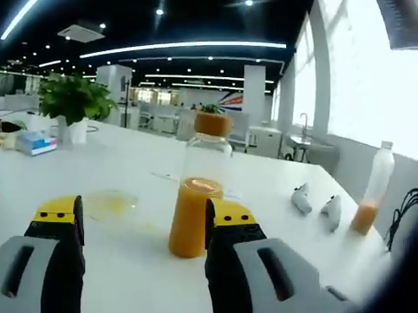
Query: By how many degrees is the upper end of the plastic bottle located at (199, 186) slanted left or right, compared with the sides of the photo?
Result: right by 14 degrees
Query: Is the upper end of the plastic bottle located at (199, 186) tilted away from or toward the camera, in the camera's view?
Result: toward the camera
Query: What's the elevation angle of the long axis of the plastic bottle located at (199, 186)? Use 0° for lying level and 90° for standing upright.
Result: 86 degrees
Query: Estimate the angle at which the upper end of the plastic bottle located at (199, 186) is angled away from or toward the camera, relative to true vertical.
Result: away from the camera by 3 degrees
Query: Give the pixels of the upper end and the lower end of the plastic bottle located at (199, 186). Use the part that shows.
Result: (213, 114) and (178, 256)
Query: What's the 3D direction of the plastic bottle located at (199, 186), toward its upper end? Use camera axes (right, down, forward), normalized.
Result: [0.18, -0.96, -0.20]
